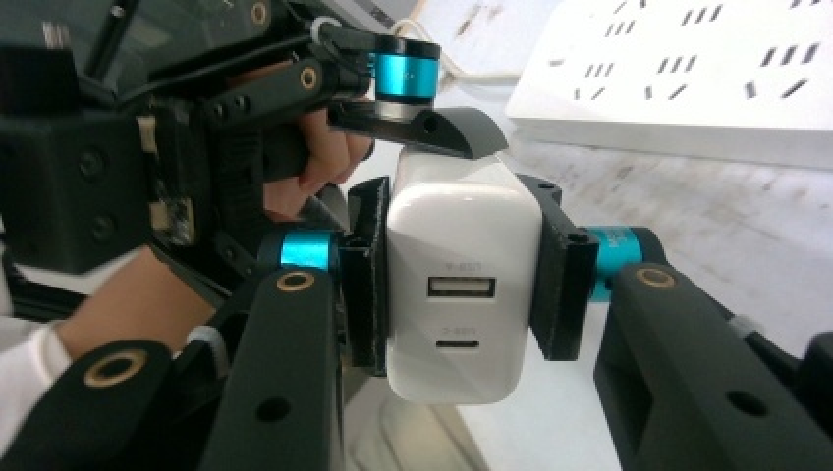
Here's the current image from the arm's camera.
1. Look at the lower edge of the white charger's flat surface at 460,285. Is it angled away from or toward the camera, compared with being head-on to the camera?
away from the camera
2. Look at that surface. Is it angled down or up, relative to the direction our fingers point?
down
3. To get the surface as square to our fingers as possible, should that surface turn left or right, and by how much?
turn it left by 1°
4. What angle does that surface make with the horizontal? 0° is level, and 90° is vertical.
73°
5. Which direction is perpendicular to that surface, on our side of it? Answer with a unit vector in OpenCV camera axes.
x=0.03, y=0.48, z=-0.88
